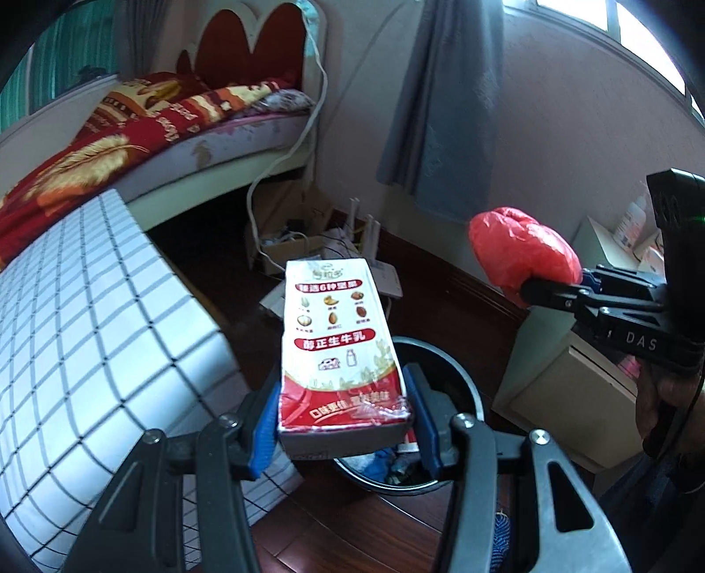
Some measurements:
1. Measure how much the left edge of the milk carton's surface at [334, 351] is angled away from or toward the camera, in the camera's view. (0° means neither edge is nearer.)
0 degrees
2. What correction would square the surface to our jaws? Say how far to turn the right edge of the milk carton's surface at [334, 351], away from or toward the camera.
turn it toward the camera by 1 degree
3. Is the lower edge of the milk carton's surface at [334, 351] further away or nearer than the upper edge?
nearer
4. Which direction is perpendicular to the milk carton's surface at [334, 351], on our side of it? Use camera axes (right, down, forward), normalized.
[0.05, -0.76, -0.65]
